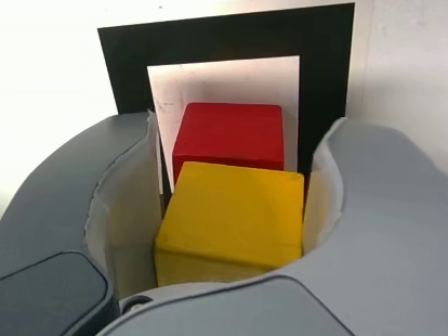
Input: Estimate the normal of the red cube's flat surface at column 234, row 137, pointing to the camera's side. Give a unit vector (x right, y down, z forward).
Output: (0.01, -0.79, -0.62)
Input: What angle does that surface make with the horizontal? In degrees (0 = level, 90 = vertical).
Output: 89 degrees.
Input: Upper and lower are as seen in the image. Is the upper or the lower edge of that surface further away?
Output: Upper.
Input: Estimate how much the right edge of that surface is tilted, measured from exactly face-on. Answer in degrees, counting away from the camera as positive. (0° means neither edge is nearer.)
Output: 2
